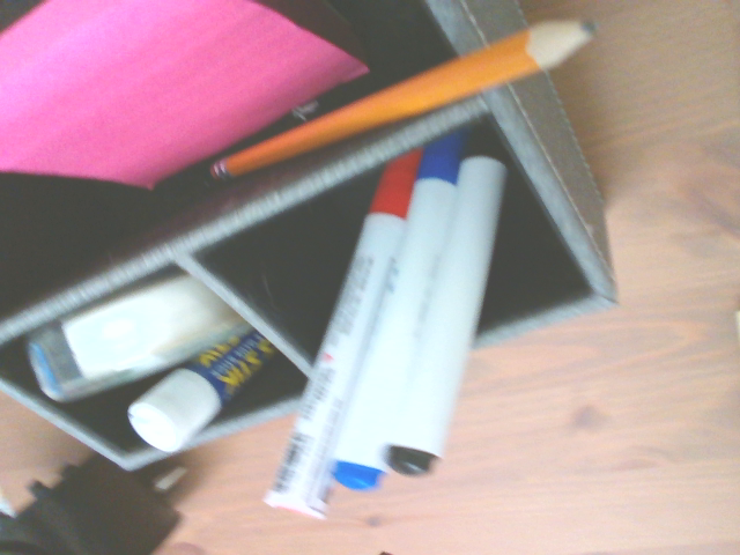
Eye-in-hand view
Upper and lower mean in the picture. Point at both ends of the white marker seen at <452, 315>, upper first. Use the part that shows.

<493, 157> and <410, 475>

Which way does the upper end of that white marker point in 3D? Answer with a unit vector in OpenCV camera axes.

[0.28, -0.89, 0.35]

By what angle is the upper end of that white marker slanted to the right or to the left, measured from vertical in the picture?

Right by 15 degrees

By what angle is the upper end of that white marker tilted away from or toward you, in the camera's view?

Away by 21 degrees

